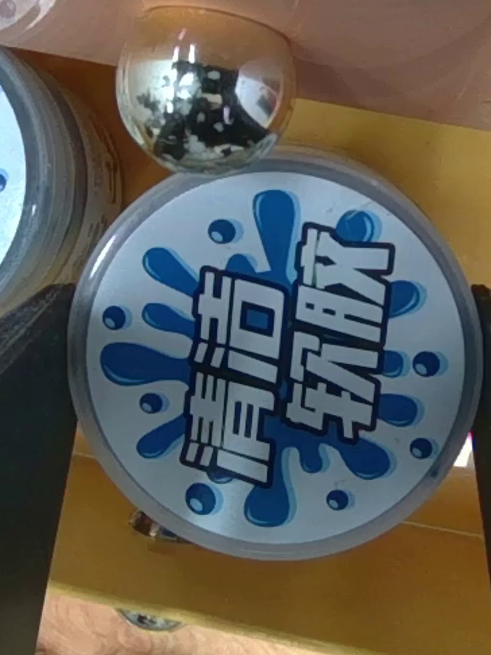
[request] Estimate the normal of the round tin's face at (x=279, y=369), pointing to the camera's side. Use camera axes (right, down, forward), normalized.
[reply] x=-0.09, y=0.16, z=-0.98
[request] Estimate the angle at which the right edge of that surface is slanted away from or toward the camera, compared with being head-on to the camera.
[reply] 3 degrees toward
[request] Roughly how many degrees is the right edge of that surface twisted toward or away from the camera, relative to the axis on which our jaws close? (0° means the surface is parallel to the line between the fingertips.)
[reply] 3 degrees toward
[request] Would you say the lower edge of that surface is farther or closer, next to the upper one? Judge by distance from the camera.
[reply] farther
